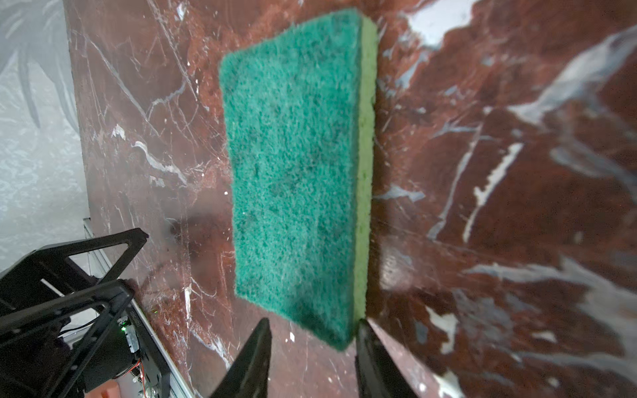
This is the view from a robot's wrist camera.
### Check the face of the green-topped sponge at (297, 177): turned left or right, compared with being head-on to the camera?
Left

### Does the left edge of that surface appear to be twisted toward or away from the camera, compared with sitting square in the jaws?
Away from the camera

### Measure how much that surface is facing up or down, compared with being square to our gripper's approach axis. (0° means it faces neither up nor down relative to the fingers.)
Up by 16 degrees

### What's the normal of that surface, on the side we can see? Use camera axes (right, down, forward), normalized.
(-0.54, 0.15, -0.83)

